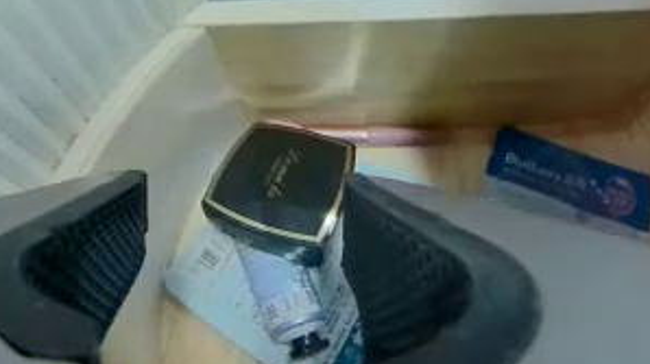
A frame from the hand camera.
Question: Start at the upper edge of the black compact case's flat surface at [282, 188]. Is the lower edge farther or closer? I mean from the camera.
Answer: Closer.

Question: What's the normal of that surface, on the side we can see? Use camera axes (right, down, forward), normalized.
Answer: x=-0.06, y=-0.34, z=-0.94

